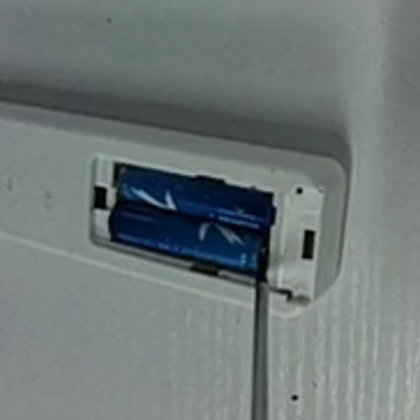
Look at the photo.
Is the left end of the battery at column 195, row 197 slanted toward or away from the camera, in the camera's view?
away
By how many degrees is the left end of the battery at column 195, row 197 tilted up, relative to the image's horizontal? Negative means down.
13
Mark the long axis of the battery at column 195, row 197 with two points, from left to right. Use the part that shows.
column 115, row 178 and column 274, row 216
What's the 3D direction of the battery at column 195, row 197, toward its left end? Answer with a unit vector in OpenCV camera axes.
(-0.89, -0.21, 0.40)
